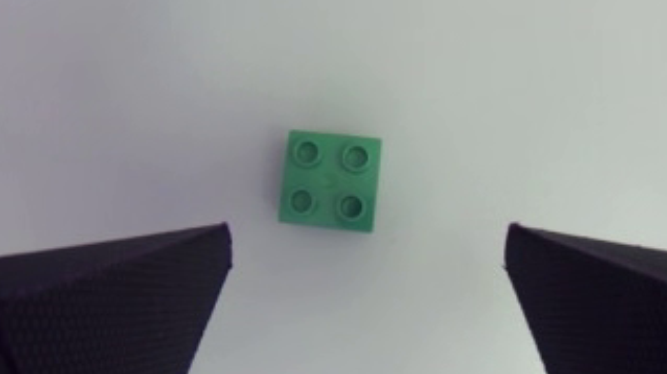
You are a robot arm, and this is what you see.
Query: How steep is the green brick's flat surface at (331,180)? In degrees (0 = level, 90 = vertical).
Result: 1 degree
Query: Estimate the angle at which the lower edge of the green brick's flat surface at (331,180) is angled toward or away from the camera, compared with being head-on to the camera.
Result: toward the camera by 5 degrees
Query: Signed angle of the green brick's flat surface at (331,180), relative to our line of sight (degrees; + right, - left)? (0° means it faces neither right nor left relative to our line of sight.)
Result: -6
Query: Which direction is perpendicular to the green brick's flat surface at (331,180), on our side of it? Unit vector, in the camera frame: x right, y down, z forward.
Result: x=-0.11, y=-0.07, z=-0.99
